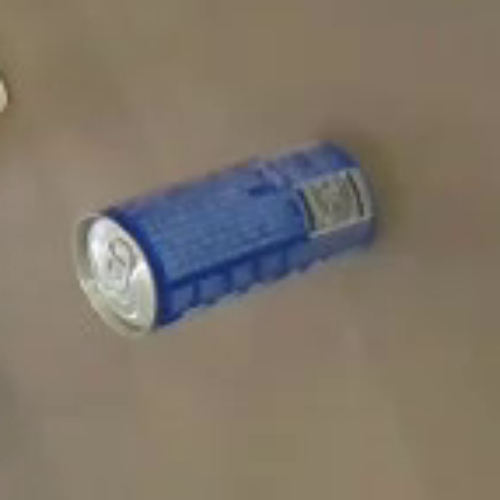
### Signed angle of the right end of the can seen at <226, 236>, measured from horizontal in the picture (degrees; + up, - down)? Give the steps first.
Ends: right <370, 186>; left <84, 290>
Result: 20

